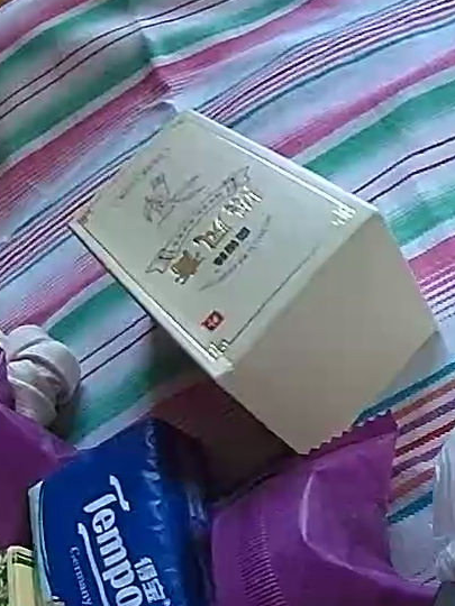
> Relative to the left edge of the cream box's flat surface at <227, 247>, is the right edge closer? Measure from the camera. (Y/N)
Y
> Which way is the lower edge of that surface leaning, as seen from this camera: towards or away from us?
towards
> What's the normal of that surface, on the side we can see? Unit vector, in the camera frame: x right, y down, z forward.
x=-0.51, y=-0.53, z=-0.68
